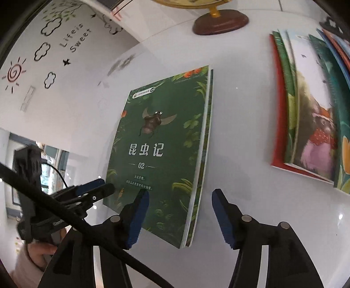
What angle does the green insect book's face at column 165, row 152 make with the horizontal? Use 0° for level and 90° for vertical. 1°
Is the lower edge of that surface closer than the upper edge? yes
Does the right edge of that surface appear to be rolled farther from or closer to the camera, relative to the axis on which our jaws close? closer to the camera
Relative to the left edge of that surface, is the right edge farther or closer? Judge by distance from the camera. closer
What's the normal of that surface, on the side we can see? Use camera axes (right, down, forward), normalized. [-0.55, -0.31, -0.78]
